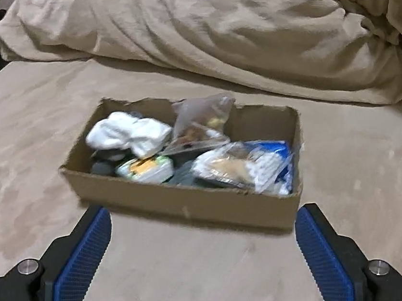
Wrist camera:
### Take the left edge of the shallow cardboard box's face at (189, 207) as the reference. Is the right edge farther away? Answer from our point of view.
Nope

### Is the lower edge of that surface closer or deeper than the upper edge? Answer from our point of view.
Deeper

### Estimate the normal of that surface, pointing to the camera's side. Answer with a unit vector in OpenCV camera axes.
x=-0.19, y=0.77, z=-0.60

